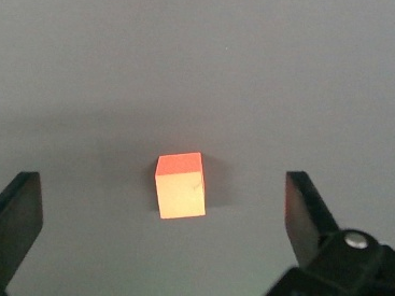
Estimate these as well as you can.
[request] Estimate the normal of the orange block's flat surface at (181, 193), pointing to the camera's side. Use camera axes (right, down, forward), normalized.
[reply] (0.01, 0.35, -0.93)
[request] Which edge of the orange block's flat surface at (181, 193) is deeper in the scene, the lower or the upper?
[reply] The lower edge.
